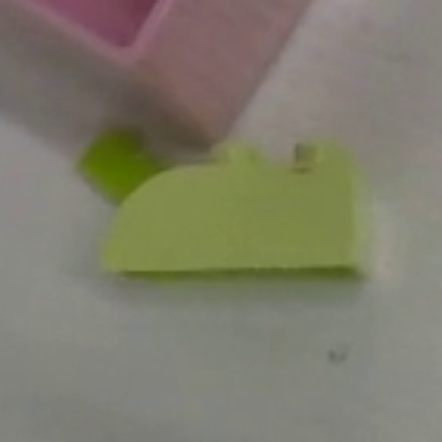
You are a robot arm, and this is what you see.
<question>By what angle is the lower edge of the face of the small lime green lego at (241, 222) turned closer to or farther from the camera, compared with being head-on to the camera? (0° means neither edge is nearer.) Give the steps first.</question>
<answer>Normal (right, down, forward): x=-0.20, y=-0.10, z=-0.98
Result: 6 deg closer to the camera</answer>
